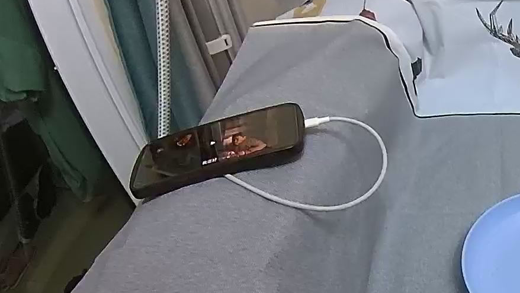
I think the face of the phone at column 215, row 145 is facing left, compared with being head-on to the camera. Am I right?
Yep.

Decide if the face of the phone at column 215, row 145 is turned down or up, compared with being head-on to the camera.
Up.

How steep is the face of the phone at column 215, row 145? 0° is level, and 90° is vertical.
8 deg.

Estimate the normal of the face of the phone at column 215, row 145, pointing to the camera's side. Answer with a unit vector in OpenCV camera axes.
[-0.26, -0.78, -0.56]

